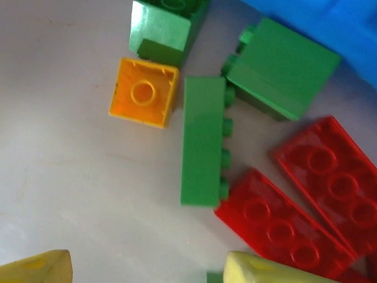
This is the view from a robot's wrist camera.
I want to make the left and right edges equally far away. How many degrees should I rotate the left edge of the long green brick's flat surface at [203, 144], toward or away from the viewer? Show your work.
Normal (right, down, forward): x=-0.06, y=0.02, z=-1.00
Result: Turn it toward the viewer by 1°
